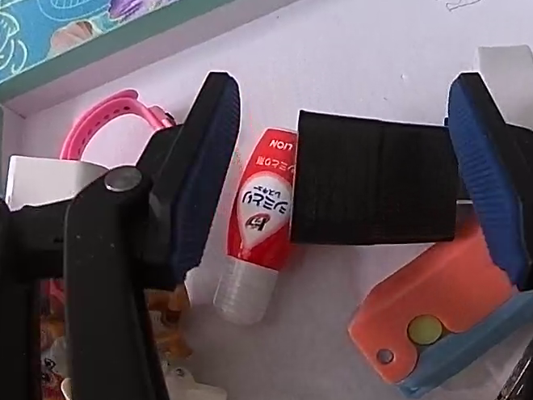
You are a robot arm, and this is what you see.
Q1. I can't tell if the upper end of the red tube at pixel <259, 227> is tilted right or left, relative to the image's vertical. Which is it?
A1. Right.

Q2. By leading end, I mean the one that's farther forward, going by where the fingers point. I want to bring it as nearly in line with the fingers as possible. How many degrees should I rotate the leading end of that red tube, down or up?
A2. Turn it 44 degrees down.

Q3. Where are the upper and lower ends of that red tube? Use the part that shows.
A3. <279, 128> and <240, 324>

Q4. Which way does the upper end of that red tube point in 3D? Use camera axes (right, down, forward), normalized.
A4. x=0.20, y=-0.98, z=0.03

